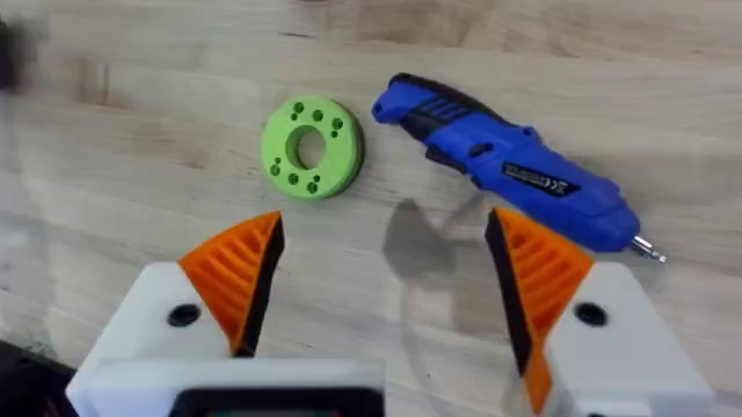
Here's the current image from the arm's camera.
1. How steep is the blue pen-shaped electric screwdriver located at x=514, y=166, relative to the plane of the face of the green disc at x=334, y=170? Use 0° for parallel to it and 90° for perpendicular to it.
1 degree
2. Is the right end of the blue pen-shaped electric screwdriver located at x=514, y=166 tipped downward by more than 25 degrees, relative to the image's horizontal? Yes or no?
yes
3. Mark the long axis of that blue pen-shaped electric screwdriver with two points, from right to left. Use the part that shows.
x=662, y=263 and x=387, y=82
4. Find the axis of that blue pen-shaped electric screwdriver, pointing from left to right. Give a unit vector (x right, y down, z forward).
[0.77, 0.59, -0.25]
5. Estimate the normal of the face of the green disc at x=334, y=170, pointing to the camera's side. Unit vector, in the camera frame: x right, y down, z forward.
[-0.30, 0.02, -0.95]
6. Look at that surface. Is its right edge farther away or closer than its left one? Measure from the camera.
closer
